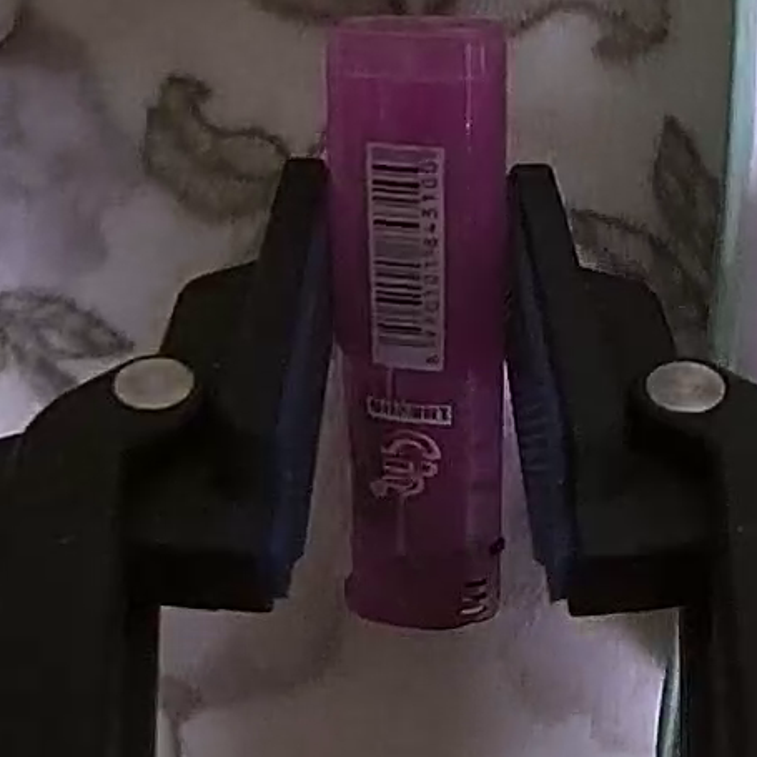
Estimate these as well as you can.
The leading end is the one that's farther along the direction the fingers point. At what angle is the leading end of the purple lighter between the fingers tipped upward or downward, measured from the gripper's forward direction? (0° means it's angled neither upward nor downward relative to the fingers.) Up by 74°
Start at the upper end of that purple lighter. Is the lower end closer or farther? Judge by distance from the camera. Farther
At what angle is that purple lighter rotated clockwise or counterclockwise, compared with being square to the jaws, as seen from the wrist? CCW by 2°
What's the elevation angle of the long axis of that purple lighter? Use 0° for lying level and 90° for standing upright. 15°
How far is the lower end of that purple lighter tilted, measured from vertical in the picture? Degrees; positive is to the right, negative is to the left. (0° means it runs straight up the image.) 2
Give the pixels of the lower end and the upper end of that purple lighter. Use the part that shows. <432, 628> and <411, 18>
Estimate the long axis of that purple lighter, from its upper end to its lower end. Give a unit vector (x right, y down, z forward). x=0.04, y=0.91, z=0.41
